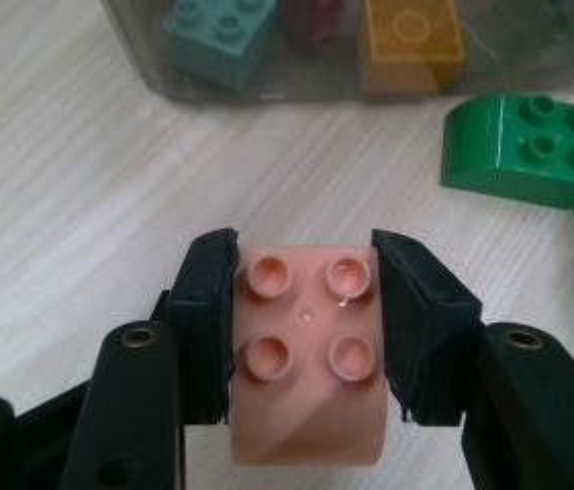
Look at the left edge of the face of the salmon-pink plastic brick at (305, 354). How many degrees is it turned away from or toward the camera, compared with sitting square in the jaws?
Toward the camera by 2°
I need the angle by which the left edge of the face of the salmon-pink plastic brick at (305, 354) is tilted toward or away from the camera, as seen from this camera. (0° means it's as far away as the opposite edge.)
Toward the camera by 7°
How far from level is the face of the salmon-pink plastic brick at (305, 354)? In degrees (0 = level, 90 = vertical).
3°
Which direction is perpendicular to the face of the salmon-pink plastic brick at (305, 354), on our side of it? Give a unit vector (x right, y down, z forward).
[0.07, -0.30, -0.95]
